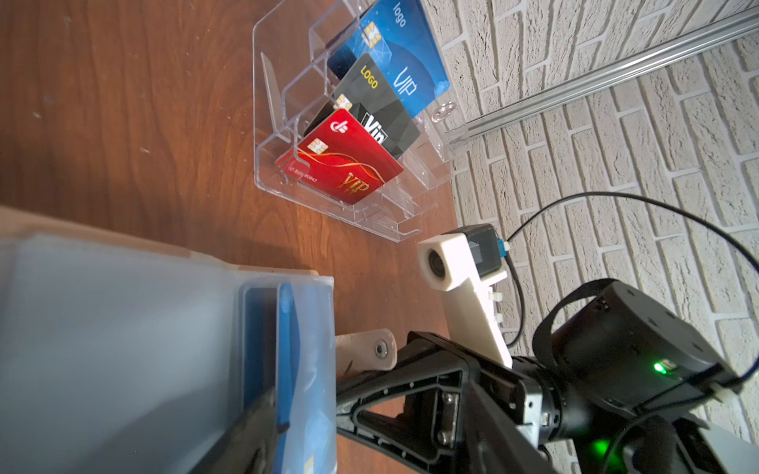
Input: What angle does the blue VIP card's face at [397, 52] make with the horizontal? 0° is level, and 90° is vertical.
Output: 49 deg
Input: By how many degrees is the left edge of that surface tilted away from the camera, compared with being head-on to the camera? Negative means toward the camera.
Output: -37
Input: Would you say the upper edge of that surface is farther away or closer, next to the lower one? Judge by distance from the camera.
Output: closer
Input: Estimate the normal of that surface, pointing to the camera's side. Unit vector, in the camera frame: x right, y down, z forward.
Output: x=0.55, y=0.55, z=-0.63
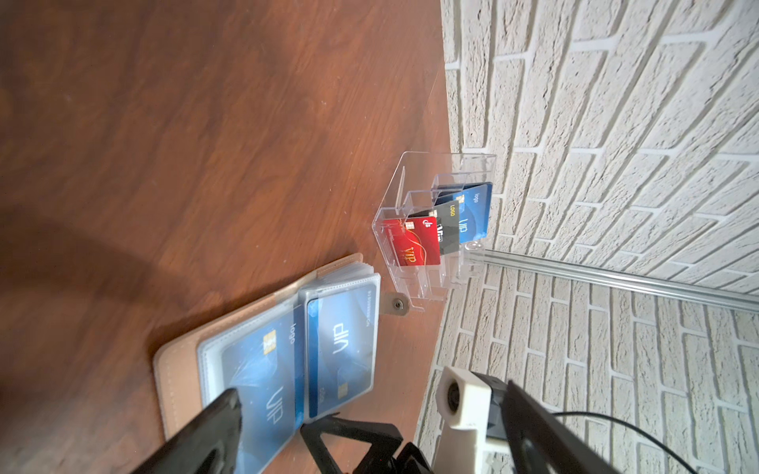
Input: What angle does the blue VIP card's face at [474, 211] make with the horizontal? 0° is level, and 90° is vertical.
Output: 60 deg
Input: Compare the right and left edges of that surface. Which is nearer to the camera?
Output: left
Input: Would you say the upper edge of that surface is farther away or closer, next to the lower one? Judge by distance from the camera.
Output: closer
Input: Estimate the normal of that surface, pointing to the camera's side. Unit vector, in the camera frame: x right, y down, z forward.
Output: x=0.13, y=0.76, z=-0.64
